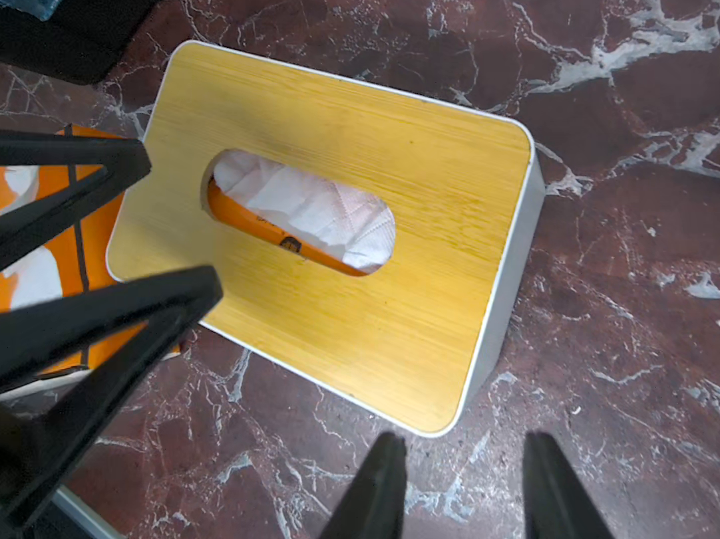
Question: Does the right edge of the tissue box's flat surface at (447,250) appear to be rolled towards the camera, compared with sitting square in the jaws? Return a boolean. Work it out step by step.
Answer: Normal (right, down, forward): [-0.47, 0.00, -0.88]
Line between the fingertips: [0.98, 0.02, -0.21]
Result: True

